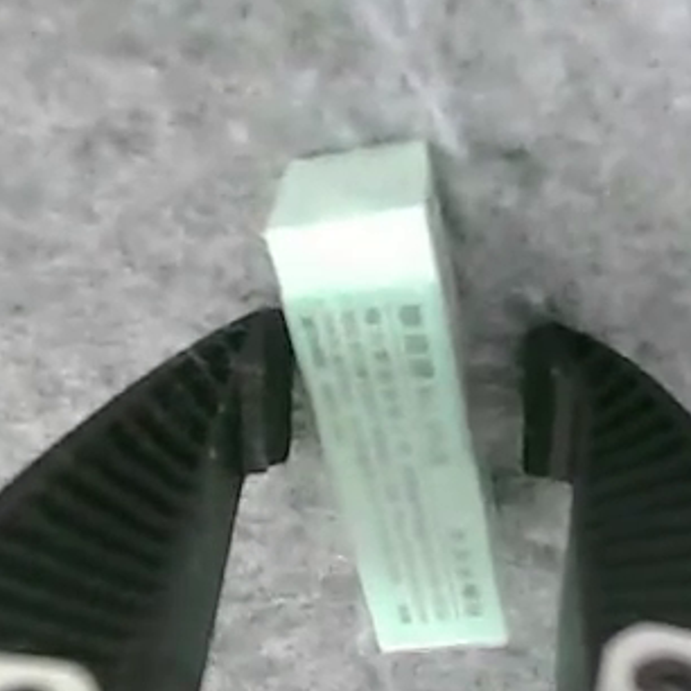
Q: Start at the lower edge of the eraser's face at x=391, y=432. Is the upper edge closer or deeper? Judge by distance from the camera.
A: closer
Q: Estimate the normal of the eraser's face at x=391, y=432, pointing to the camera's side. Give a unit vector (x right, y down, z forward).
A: (-0.05, 0.57, -0.82)
